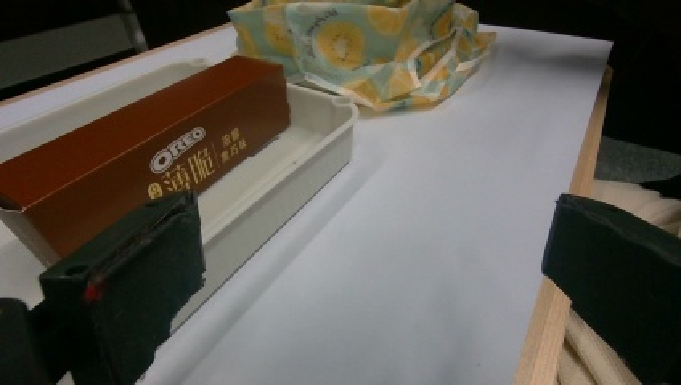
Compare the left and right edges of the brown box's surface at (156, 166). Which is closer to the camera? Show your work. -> Normal (right, down, forward): x=0.85, y=0.32, z=-0.42
Result: The left edge
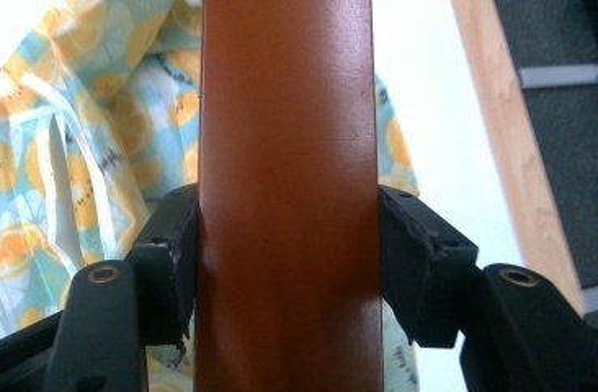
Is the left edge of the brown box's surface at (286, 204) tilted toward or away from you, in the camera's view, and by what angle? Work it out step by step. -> Normal (right, down, forward): x=0.16, y=-0.10, z=-0.98
Result: Toward me by 7°
